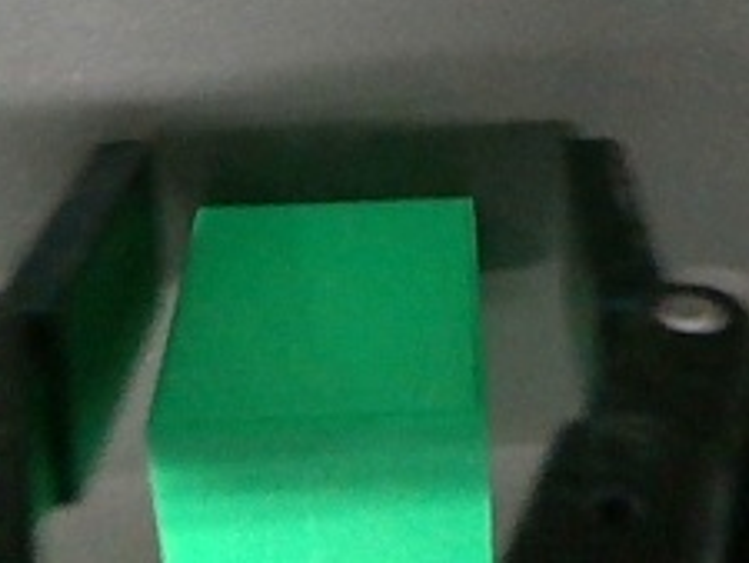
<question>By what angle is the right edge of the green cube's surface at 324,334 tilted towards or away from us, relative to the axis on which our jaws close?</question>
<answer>0°</answer>
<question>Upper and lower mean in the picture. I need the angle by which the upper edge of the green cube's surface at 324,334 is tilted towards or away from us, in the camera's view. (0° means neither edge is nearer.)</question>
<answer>45° away from us</answer>
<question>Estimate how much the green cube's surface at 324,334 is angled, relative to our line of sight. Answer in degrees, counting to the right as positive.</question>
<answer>-5</answer>
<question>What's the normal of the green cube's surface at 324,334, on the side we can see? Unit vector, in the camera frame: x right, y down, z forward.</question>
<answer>[-0.05, -0.73, -0.68]</answer>
